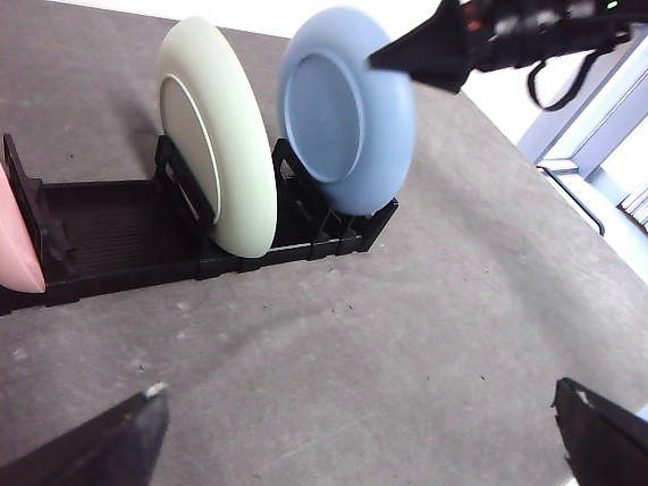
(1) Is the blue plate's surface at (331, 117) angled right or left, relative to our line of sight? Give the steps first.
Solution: Normal (right, down, forward): (-0.85, 0.27, -0.46)
Result: Left.
